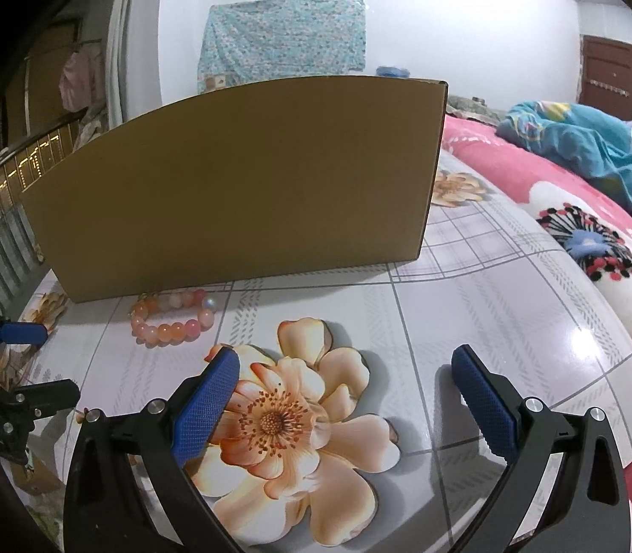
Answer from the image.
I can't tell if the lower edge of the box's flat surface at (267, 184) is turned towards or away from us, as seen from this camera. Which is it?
away
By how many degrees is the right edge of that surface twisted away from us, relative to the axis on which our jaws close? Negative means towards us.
11
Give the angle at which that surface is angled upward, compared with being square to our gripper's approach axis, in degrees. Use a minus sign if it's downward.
-30
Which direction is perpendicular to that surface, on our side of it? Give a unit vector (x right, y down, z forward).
x=0.10, y=0.68, z=-0.72
